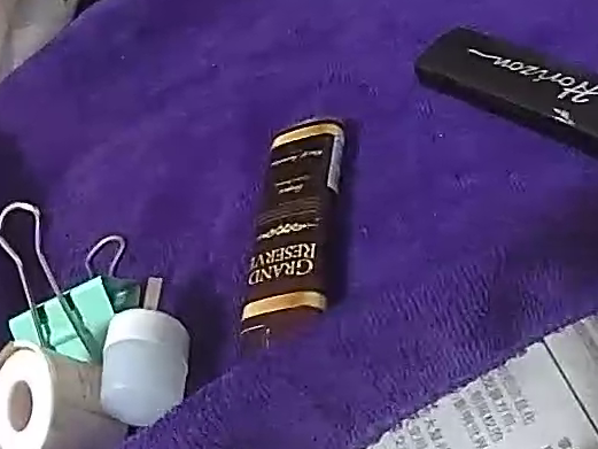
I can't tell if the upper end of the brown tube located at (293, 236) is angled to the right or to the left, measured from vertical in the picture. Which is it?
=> Right.
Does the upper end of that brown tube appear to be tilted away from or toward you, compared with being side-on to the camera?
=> Away.
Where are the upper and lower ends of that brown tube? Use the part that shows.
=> (319, 116) and (275, 357)
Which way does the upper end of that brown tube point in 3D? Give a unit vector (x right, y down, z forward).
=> (0.14, -0.78, 0.61)
